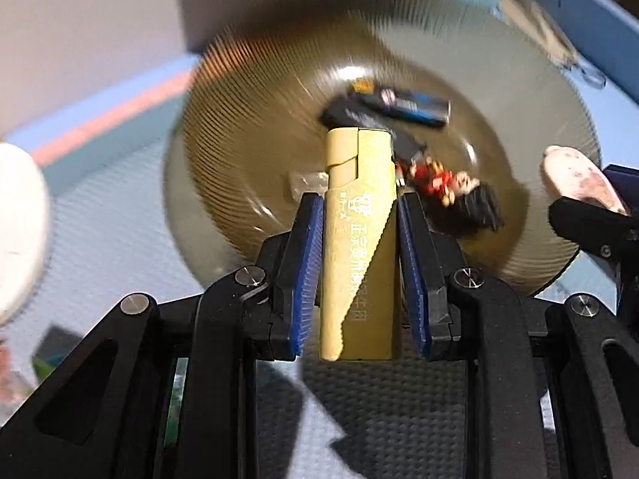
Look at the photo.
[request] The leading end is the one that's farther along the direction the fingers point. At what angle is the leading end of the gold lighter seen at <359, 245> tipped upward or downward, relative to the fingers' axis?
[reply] up by 42°
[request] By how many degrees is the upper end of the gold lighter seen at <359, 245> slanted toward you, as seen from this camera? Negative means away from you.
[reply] -13
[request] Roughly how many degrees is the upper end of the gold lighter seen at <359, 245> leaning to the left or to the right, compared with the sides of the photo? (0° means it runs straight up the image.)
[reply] right by 2°
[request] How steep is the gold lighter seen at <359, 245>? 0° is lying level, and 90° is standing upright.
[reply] 9°
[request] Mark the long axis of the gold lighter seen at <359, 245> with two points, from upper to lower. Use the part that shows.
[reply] <362, 127> and <356, 361>
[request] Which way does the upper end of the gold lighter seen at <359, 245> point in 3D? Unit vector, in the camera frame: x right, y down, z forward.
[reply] [0.07, -0.97, 0.22]
